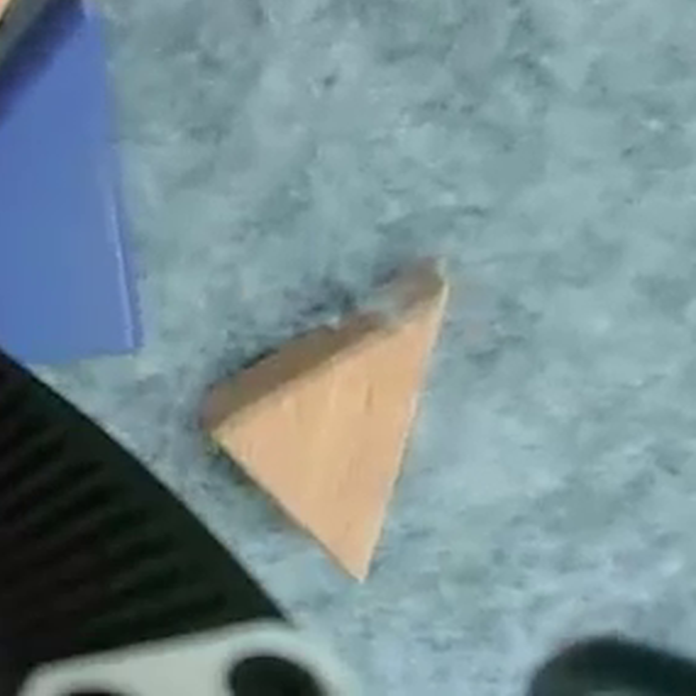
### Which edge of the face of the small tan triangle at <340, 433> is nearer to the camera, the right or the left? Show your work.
Normal (right, down, forward): (0.24, 0.59, -0.77)
Result: Left

